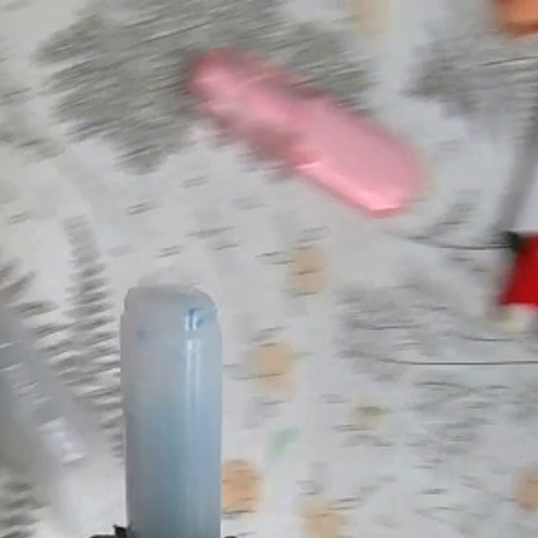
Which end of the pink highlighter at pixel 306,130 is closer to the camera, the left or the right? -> left
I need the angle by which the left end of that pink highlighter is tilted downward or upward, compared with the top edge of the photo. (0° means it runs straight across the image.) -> up by 31 degrees
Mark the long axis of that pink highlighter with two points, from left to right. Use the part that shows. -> 194,64 and 416,196
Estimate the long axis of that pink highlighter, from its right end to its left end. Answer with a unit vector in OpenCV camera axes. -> [-0.83, -0.41, -0.39]
